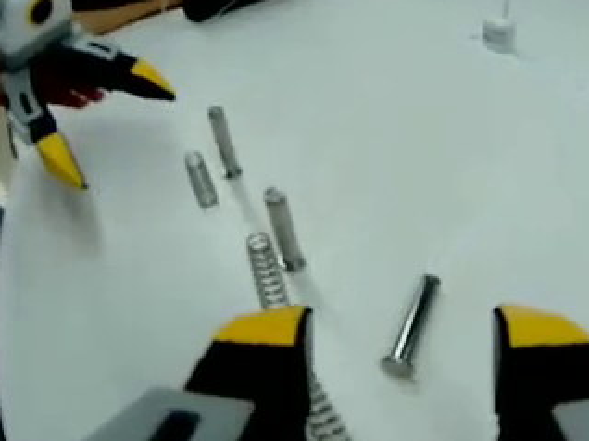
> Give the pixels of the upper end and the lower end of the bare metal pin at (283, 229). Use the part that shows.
(272, 187) and (296, 271)
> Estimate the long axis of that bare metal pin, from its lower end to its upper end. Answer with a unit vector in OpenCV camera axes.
x=-0.15, y=-0.66, z=-0.73
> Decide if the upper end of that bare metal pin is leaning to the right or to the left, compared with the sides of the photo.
left
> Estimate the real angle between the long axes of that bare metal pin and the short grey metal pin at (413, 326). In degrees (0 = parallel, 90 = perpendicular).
87°
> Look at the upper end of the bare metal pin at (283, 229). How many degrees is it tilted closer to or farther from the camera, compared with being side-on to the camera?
closer by 49°
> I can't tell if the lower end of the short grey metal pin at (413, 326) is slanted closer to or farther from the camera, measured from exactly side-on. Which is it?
closer
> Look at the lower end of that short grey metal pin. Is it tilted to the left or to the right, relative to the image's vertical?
left
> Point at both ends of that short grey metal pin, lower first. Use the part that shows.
(392, 376) and (432, 275)
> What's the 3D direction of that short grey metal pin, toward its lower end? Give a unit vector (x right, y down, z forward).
x=-0.52, y=0.65, z=-0.56
